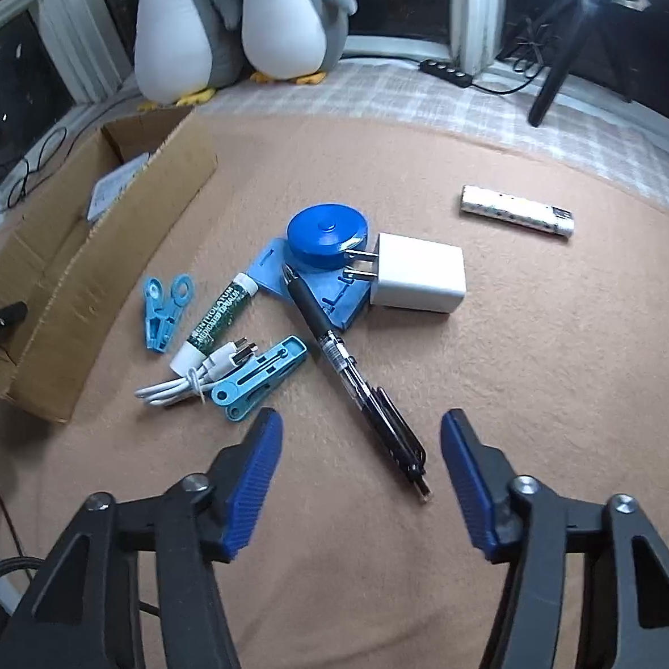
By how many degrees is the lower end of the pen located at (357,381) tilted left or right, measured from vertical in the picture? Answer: right by 34 deg
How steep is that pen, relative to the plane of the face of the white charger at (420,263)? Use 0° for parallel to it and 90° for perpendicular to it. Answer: 5 deg
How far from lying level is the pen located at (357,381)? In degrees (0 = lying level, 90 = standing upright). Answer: 4 deg
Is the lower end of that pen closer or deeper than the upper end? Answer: closer
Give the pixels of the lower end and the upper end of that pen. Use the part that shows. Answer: (436,494) and (281,266)
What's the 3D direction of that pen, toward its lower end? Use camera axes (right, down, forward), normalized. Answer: (0.52, 0.77, -0.36)
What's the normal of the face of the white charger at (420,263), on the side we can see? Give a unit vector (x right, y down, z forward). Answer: (0.10, -0.39, -0.92)
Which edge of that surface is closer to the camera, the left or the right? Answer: left
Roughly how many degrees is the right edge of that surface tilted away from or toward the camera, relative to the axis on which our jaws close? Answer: away by 9 deg
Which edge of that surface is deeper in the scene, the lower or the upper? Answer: upper
